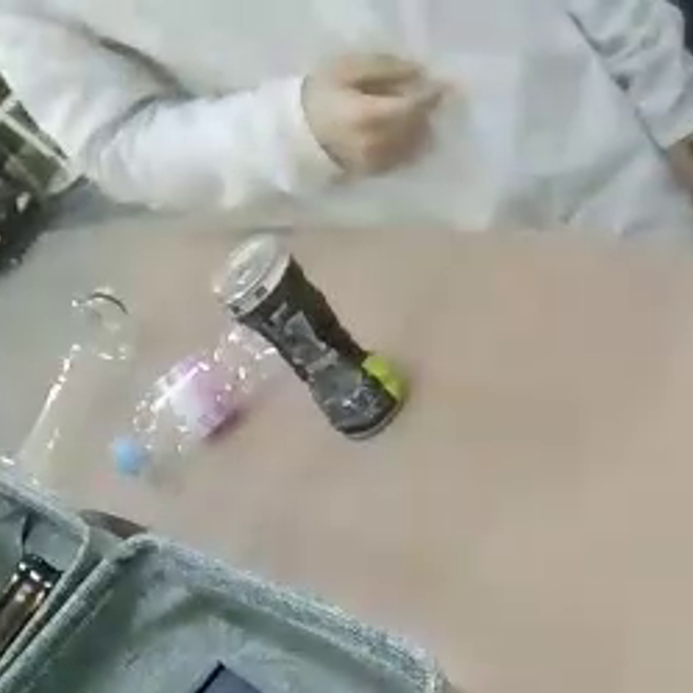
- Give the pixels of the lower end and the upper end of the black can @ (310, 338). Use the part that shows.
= (384, 426) and (232, 253)
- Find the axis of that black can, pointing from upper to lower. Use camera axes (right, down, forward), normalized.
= (0.55, 0.65, 0.53)
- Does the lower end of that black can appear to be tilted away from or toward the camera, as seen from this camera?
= Away
